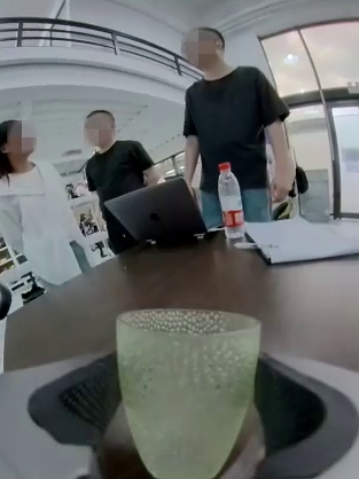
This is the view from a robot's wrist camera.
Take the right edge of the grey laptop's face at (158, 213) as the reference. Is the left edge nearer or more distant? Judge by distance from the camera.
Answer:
More distant
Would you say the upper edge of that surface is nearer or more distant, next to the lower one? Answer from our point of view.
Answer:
Nearer
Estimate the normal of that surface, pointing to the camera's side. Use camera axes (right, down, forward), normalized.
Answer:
[-0.21, 0.79, -0.57]
